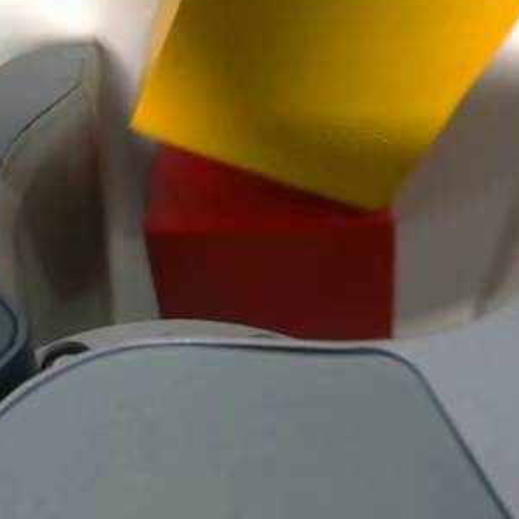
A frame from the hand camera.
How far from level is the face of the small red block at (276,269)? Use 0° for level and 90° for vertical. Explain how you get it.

Normal (right, down, forward): (0.04, 0.65, -0.76)
Up: (0.03, 0.68, -0.73)
Result: 3°

